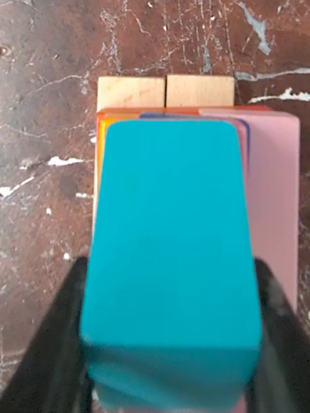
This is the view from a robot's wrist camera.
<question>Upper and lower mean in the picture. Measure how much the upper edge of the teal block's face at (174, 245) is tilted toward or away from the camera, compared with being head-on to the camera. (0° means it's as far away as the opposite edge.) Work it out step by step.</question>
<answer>Normal (right, down, forward): [-0.01, -0.51, -0.86]
Result: away by 27°</answer>
